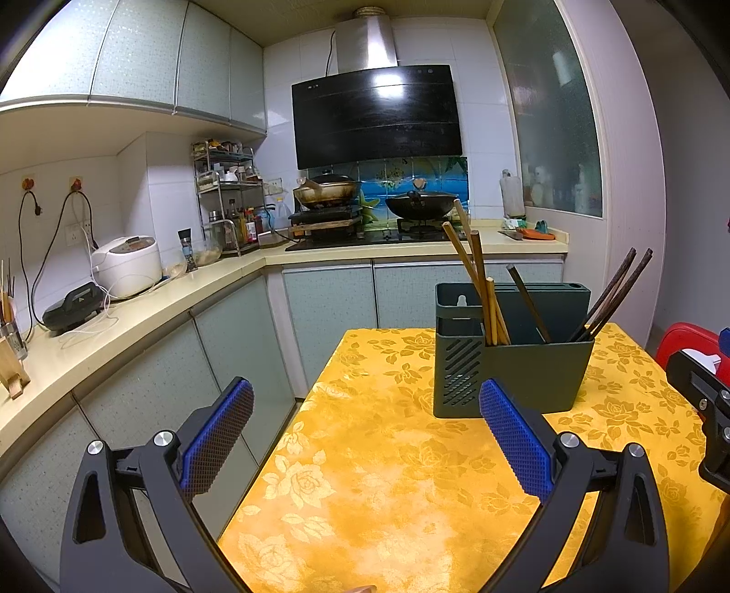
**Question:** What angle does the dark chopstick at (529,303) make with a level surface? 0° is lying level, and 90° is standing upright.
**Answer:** 52°

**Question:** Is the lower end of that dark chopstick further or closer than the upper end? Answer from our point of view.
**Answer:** further

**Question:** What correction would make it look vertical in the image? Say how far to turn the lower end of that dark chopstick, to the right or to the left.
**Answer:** turn it 27° left

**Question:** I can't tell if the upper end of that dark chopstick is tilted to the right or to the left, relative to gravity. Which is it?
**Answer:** left

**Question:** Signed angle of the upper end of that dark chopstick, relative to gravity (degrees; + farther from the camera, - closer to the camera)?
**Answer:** -31

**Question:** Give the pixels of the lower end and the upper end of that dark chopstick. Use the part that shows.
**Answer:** (548,343) and (509,264)

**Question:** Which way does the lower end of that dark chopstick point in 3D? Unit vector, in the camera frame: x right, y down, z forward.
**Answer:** x=0.67, y=0.63, z=0.39

